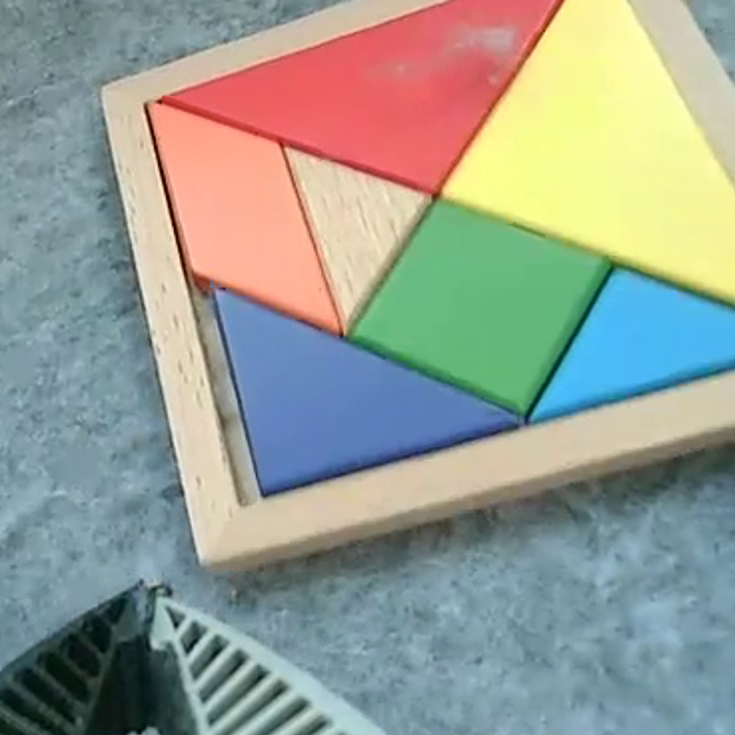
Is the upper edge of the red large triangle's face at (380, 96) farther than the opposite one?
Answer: Yes.
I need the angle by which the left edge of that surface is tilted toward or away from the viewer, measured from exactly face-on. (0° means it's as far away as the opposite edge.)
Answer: Away from the viewer by 7 degrees.
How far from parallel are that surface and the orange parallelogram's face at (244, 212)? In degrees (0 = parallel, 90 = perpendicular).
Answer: 2 degrees.
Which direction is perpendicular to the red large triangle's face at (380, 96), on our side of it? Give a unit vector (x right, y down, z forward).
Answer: (-0.07, -0.48, -0.87)
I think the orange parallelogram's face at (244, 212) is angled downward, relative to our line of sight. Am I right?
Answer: No.
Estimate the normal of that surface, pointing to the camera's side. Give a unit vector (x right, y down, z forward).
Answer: (-0.04, -0.48, -0.88)
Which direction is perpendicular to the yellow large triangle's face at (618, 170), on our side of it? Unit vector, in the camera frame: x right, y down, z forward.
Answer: (-0.06, -0.47, -0.88)
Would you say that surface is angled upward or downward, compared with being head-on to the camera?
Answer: Upward.
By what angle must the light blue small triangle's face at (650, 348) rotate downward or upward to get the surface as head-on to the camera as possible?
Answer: Turn it downward by 28 degrees.
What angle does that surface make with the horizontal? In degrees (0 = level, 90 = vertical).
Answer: 1 degree.
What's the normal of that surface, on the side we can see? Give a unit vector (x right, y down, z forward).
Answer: (-0.07, -0.46, -0.89)
